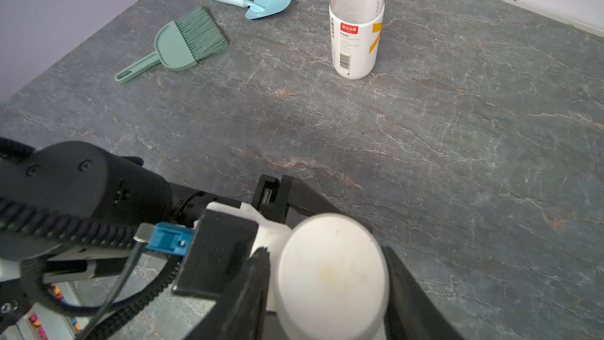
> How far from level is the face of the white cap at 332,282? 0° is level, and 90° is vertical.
7°
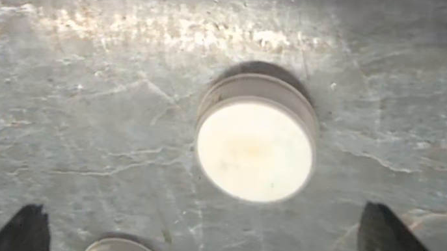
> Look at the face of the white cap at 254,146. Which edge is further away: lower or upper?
lower
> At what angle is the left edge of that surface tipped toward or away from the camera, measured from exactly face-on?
7° away
